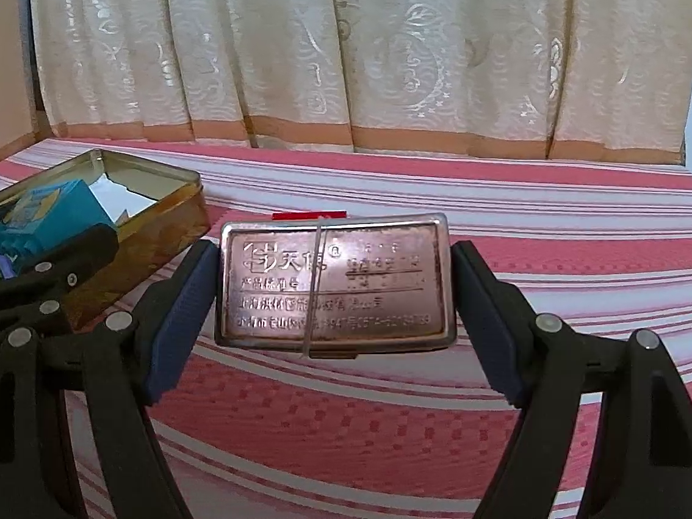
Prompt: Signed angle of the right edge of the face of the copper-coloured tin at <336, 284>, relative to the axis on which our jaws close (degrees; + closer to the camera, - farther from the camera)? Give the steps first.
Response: Normal (right, down, forward): x=-0.11, y=-0.30, z=-0.95
Line between the fingertips: x=1.00, y=0.00, z=0.04
Result: 8

